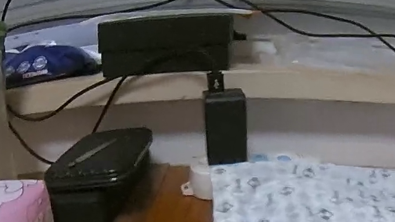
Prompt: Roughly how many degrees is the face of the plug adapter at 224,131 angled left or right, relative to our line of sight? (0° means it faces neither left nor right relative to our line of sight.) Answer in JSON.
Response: {"direction": "right", "degrees": 7}

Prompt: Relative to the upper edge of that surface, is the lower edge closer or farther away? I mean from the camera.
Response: Farther away.

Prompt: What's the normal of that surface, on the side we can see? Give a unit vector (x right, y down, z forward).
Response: [0.05, 0.24, -0.97]

